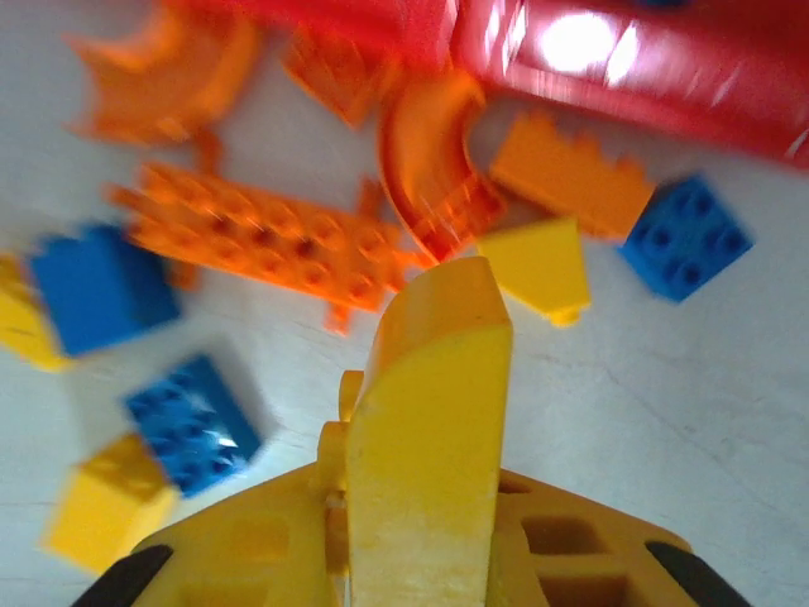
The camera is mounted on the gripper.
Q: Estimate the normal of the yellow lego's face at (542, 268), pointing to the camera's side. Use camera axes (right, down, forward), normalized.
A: [-0.06, 0.13, -0.99]
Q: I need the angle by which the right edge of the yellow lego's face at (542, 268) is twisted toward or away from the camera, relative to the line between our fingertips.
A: 4 deg toward
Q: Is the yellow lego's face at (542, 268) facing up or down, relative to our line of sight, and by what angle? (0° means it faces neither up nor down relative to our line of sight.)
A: 4 deg down
